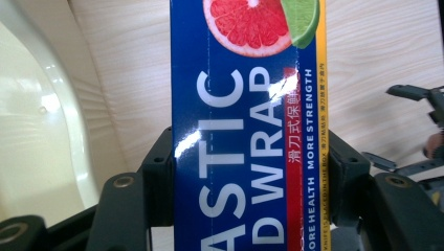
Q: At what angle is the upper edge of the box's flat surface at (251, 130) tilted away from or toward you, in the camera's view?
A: 0 degrees
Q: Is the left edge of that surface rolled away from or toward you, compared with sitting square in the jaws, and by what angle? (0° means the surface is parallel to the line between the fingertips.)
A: 2 degrees toward
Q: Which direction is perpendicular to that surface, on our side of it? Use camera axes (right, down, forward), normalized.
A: x=0.03, y=-0.01, z=-1.00
